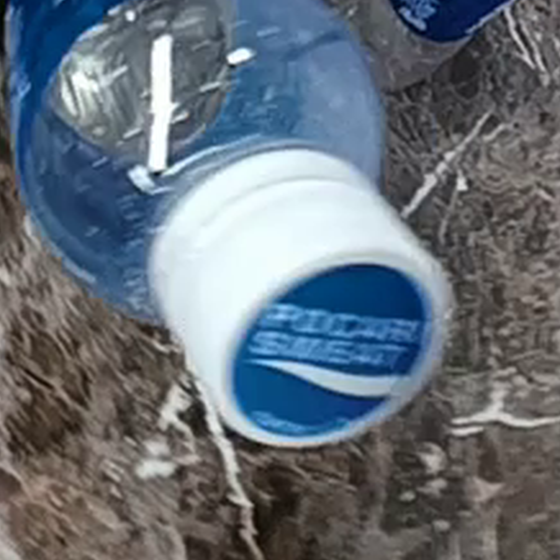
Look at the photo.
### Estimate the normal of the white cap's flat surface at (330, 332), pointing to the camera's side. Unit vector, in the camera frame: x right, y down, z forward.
[0.36, 0.49, -0.79]

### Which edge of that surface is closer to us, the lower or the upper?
The upper edge

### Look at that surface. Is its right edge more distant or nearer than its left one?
More distant

